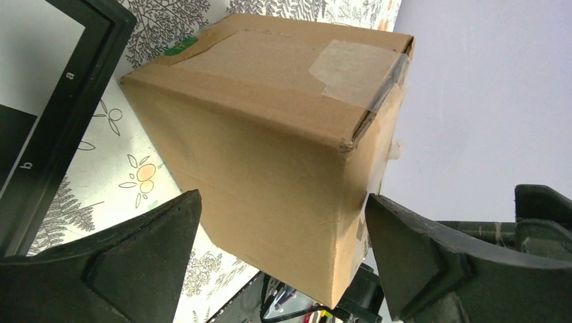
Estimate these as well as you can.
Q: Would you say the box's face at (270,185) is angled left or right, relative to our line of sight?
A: Left.
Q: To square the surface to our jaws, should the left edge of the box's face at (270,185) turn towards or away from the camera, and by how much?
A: Turn it 31 deg towards the camera.
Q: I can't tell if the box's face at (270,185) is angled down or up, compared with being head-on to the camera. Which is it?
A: Down.
